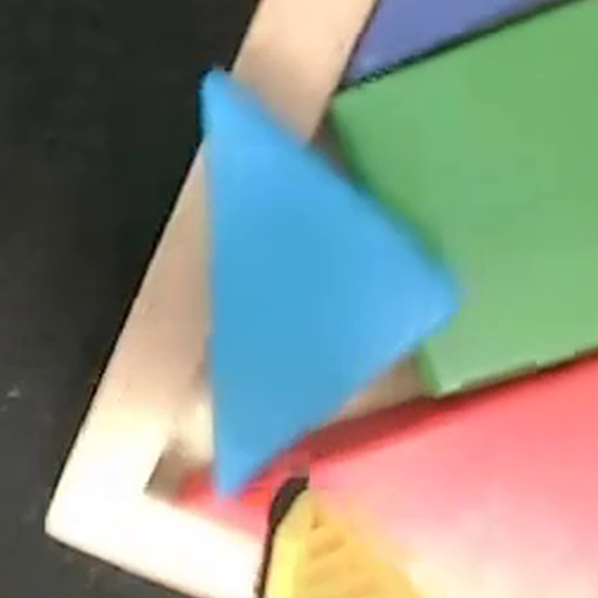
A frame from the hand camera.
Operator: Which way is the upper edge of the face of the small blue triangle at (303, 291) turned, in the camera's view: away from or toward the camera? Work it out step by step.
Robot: Normal (right, down, forward): x=-0.06, y=0.29, z=-0.96
Result: toward the camera
